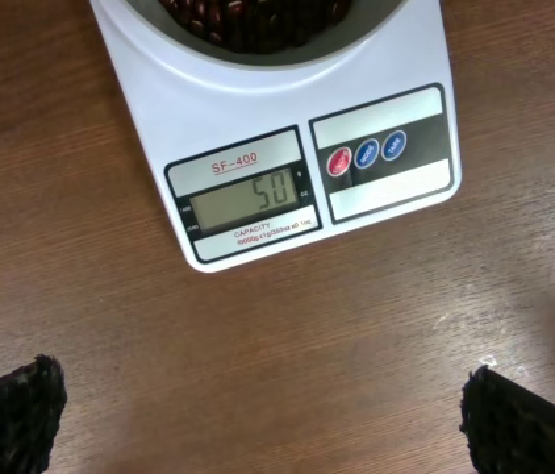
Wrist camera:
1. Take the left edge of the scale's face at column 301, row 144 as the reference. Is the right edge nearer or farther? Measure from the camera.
Farther.
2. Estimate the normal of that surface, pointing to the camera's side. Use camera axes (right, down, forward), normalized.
(0.13, 0.33, -0.94)
